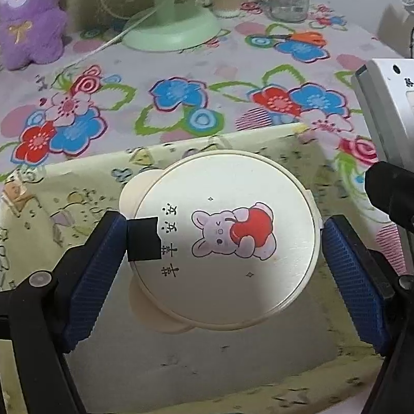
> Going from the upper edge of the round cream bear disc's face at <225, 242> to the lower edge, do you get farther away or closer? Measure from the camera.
Closer
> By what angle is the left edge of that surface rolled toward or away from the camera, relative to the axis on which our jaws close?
Away from the camera by 4 degrees
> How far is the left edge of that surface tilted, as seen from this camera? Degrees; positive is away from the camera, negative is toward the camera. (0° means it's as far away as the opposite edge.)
3
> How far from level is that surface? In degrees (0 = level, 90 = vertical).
14 degrees
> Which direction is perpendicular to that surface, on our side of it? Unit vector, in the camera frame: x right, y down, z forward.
[-0.10, -0.37, -0.92]
